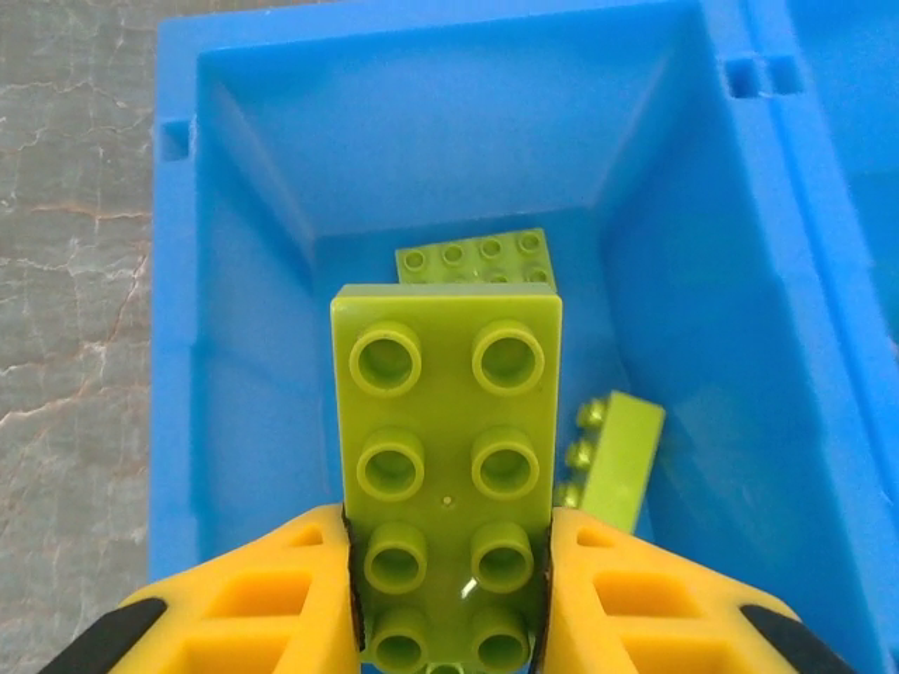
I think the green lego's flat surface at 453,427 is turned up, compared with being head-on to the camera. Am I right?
No.

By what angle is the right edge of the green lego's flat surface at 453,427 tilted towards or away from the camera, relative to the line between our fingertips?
Away by 1°.

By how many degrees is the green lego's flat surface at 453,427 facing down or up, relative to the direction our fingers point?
Up by 13°.

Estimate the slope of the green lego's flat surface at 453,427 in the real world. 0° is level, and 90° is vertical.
27°.

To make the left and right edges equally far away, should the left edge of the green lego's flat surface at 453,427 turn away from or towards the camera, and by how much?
Turn it away from the camera by 1°.

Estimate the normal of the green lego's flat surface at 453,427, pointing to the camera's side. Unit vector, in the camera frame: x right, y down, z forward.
[0.00, 0.22, -0.97]

